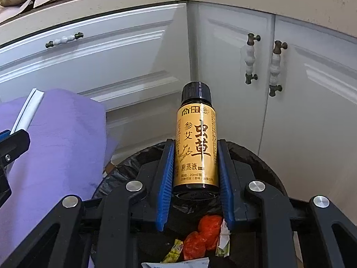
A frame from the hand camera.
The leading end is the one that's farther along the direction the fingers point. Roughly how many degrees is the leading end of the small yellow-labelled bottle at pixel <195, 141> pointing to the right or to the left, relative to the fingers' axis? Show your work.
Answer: Ends: upper <195, 81>; lower <196, 200>
Axis, lower to upper (right, down, forward): [0.04, -0.86, 0.51]
Fingers: [0.08, -0.43, 0.90]
Result: To the left by 1 deg
